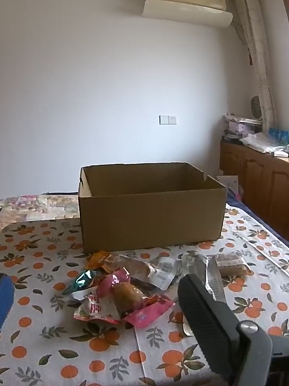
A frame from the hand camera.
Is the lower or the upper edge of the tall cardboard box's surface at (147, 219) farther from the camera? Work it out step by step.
Normal (right, down, forward): x=0.23, y=0.38, z=-0.90
Result: Lower
